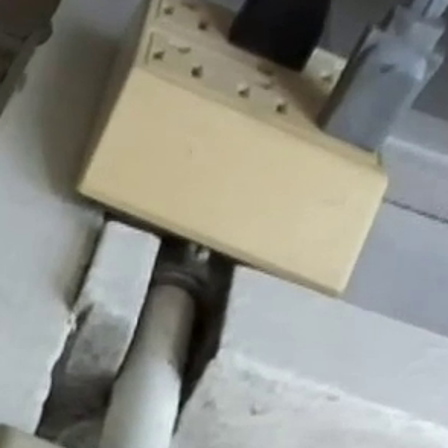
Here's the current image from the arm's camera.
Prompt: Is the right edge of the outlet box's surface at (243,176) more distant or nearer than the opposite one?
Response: more distant

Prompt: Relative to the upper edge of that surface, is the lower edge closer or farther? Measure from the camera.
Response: closer

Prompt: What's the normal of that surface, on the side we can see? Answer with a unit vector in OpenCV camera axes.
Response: (0.28, -0.16, -0.95)

